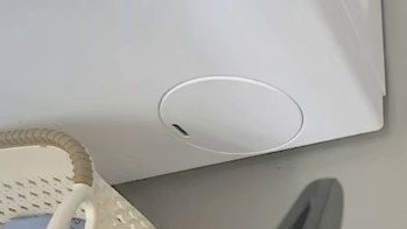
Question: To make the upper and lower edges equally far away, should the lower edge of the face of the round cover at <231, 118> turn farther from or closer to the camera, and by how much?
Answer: turn it closer to the camera by 58 degrees

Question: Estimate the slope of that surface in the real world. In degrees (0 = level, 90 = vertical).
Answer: 89 degrees

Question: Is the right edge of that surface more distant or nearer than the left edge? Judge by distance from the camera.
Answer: nearer

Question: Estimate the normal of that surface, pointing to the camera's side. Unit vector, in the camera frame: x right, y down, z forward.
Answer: (-0.13, 0.84, -0.53)

